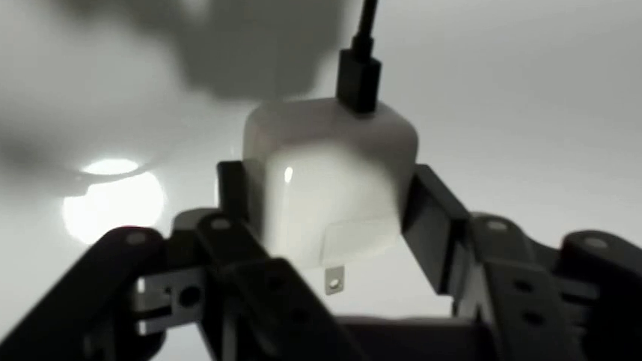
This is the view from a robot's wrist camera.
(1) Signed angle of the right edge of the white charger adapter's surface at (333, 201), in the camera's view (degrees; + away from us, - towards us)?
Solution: 30
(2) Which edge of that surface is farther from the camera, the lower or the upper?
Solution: lower
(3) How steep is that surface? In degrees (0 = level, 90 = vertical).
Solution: 7 deg
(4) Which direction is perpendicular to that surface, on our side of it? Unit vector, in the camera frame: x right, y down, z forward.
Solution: [0.45, 0.35, -0.82]
